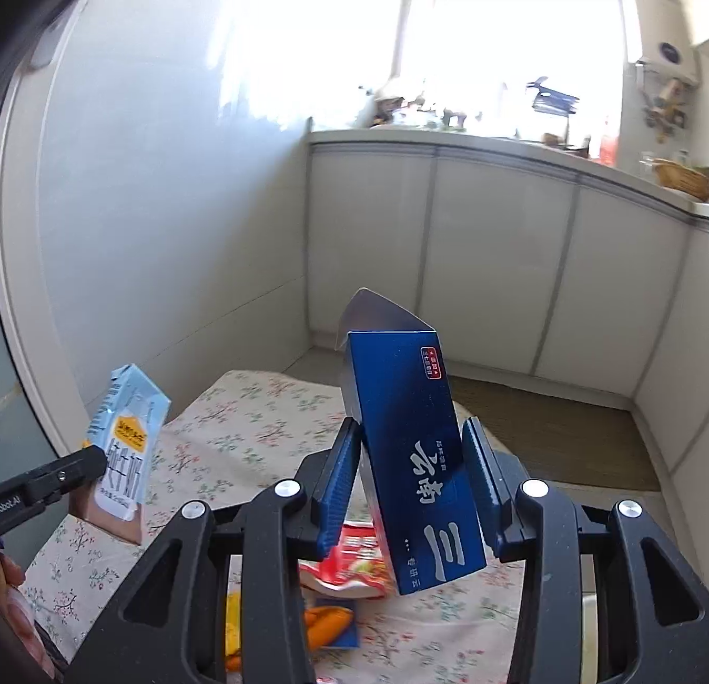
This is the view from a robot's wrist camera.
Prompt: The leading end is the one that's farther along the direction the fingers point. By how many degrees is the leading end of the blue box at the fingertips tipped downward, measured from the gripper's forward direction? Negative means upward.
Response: -60

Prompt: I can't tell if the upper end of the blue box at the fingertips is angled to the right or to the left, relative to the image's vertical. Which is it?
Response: left

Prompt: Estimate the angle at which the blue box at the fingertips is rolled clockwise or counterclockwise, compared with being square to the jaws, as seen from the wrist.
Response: 14° CCW

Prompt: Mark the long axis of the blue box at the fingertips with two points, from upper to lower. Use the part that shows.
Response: <377, 286> and <441, 587>

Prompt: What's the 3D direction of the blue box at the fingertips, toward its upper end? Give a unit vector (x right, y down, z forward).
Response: x=-0.16, y=-0.94, z=0.30

